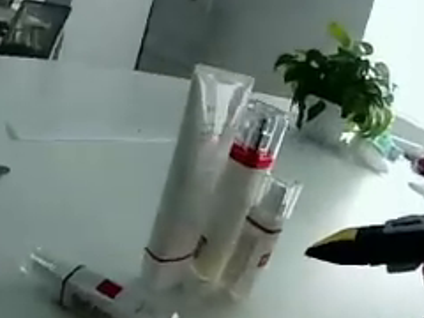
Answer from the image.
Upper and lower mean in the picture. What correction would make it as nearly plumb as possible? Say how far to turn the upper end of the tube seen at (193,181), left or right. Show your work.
Ends: upper (223,70); lower (159,291)
Axis, lower to upper (right, down, forward): (0.27, -0.91, -0.31)
Up: (0.31, -0.89, -0.33)
Result: Turn it right by 2 degrees.

